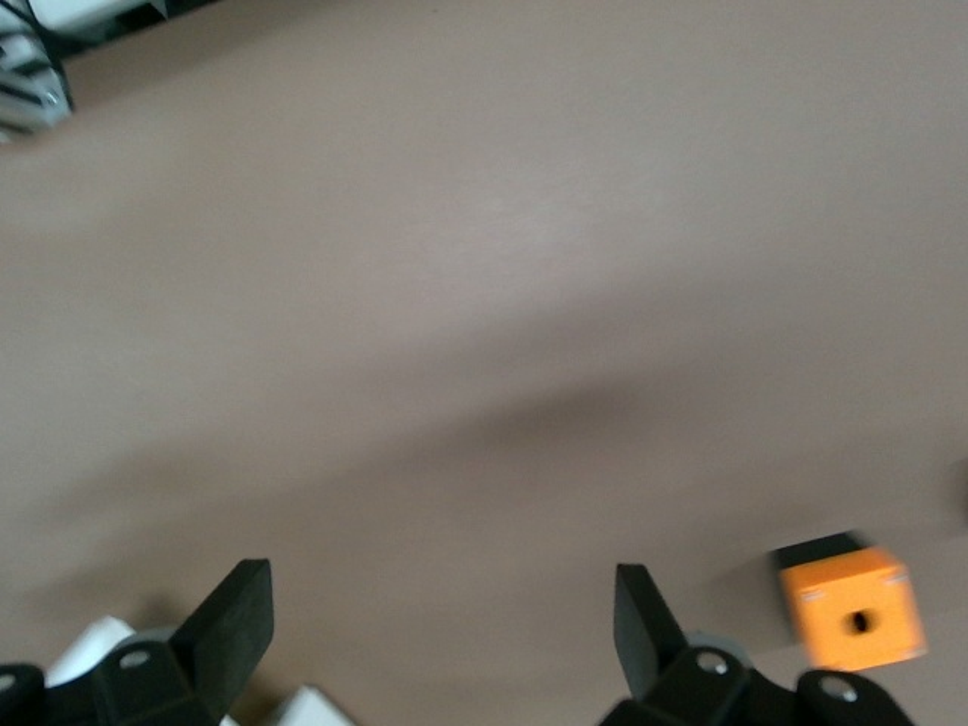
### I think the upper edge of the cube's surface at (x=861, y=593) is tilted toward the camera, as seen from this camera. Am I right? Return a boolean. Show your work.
Normal (right, down, forward): [-0.14, 0.15, -0.98]
Result: true

